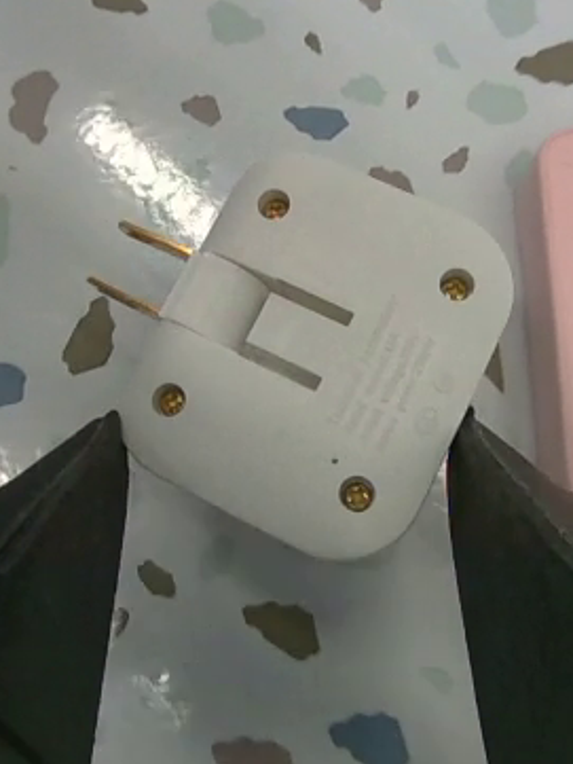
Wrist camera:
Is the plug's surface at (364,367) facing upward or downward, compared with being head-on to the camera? Up
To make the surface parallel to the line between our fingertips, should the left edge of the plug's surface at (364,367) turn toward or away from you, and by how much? Turn it 4 deg toward me
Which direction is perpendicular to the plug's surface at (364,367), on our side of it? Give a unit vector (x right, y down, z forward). x=-0.09, y=-0.28, z=-0.96
